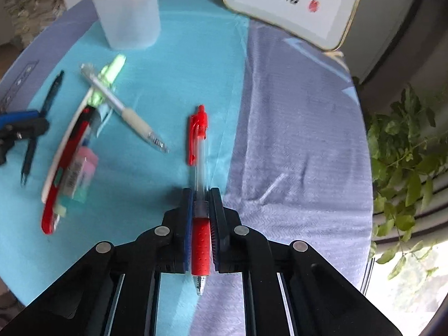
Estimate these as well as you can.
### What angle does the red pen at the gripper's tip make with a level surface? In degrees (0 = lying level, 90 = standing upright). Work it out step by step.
Ends: upper (196,105); lower (203,295)
Axis, lower to upper (right, down, forward): (-0.10, -0.90, 0.43)
Up: (0.13, -0.32, -0.94)
Result: 8 degrees

